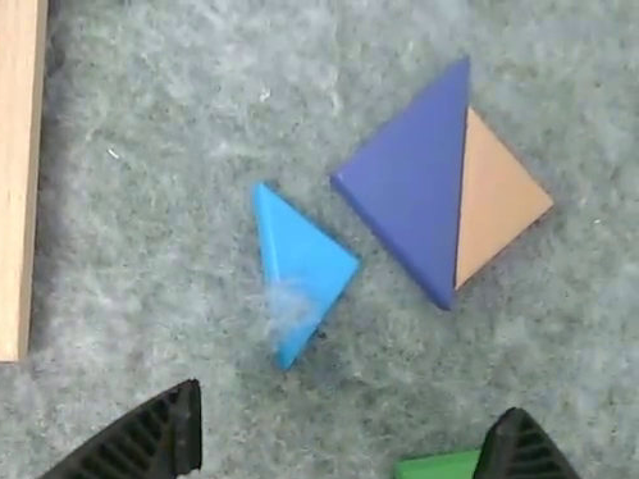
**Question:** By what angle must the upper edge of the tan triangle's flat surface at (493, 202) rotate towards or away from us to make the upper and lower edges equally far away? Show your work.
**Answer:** Normal (right, down, forward): (0.20, -0.08, -0.98)
Result: Turn it towards us by 8°

